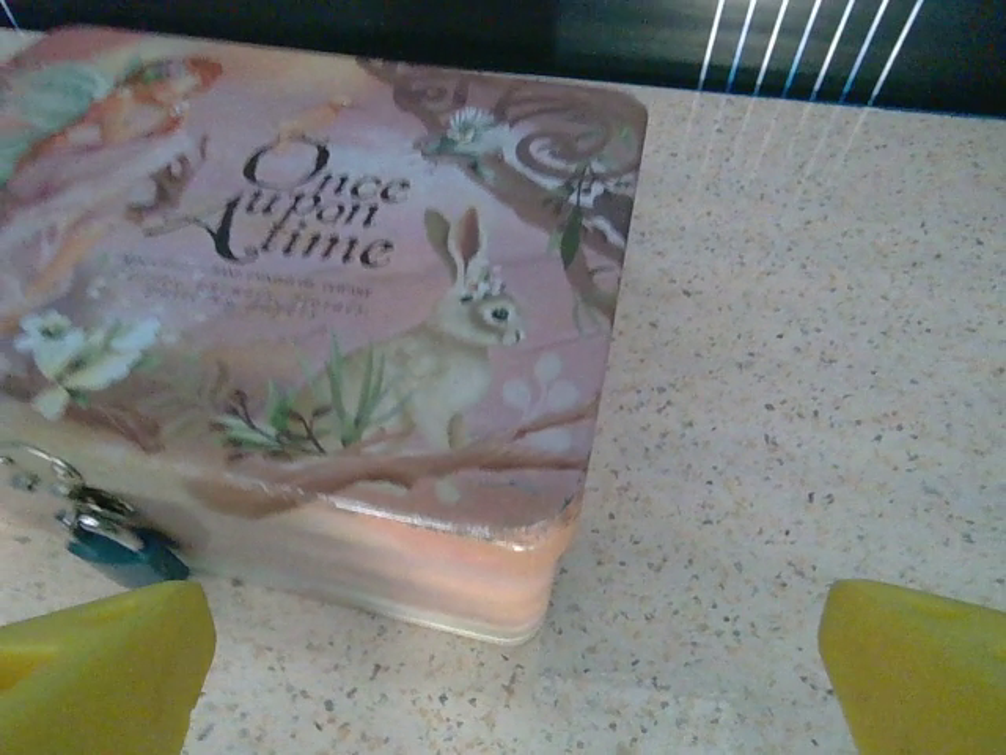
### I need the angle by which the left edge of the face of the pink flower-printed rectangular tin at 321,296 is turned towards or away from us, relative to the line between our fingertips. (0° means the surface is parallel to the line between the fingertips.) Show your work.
Normal (right, down, forward): x=-0.01, y=-0.61, z=-0.79
Line between the fingertips: x=1.00, y=-0.01, z=-0.01
Result: Towards by 1 deg

